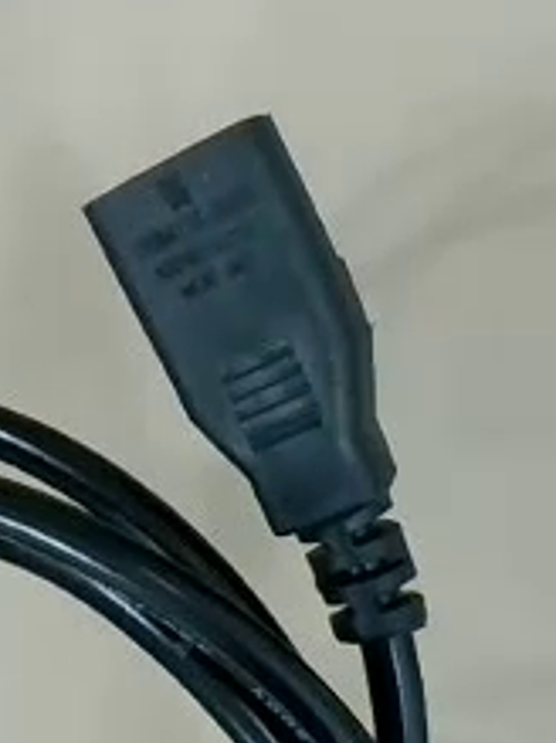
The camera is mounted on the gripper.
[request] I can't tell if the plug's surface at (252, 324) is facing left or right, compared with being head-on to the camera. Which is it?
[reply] left
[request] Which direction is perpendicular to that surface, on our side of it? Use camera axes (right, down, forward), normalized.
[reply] x=-0.16, y=0.13, z=-0.98
